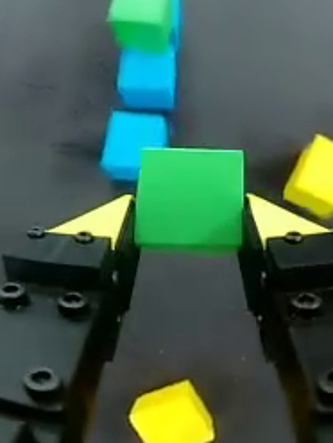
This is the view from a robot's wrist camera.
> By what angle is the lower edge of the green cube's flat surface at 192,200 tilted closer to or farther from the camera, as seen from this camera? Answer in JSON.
{"direction": "closer", "degrees": 9}
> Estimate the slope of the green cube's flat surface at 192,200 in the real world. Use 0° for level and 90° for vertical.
1°.
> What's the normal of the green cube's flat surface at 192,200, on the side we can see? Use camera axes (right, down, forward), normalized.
x=-0.05, y=-0.11, z=-0.99
